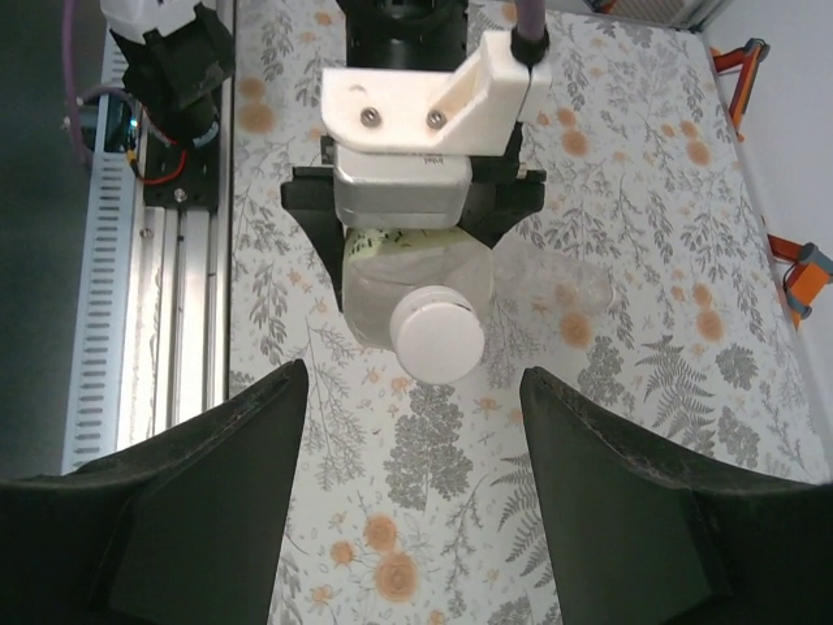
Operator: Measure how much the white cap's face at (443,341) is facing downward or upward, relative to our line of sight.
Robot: Downward by 23 degrees.
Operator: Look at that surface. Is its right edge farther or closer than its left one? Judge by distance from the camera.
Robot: Farther.
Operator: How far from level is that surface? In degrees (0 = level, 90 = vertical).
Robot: 37 degrees.
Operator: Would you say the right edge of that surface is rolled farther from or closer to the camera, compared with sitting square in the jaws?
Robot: Farther from the camera.
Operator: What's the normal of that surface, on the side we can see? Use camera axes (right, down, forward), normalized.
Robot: [0.15, 0.33, -0.93]
